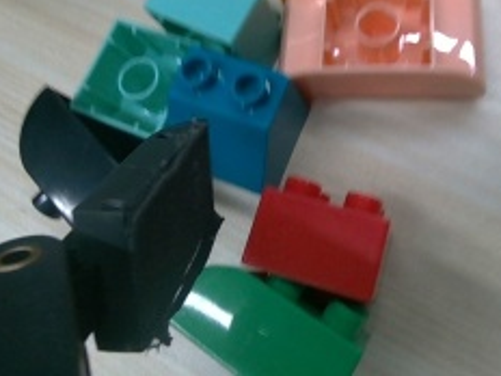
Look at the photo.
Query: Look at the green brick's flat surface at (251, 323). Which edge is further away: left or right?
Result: The left edge.
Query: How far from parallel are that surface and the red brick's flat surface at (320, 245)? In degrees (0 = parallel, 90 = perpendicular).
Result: 1°.
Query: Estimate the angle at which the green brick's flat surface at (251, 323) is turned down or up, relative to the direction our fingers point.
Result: Up by 37°.
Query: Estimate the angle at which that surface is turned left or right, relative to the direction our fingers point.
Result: Left by 10°.
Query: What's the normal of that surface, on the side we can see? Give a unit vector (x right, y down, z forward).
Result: (-0.30, -0.18, -0.94)
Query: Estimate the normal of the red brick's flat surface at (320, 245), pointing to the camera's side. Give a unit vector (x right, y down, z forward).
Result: (-0.30, -0.16, -0.94)
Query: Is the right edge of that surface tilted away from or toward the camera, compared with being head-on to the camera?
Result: Toward the camera.
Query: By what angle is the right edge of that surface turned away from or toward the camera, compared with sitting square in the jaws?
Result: Toward the camera by 8°.
